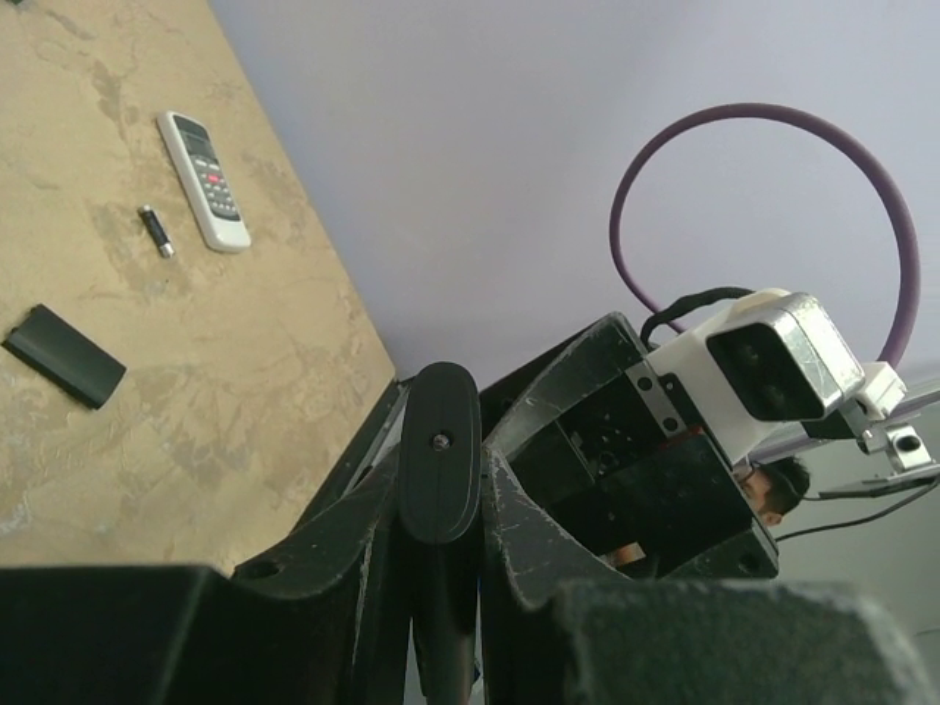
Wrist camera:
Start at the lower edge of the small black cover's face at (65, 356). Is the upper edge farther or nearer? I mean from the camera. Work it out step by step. Normal (right, down, forward): (0.87, -0.38, -0.31)
Result: Farther
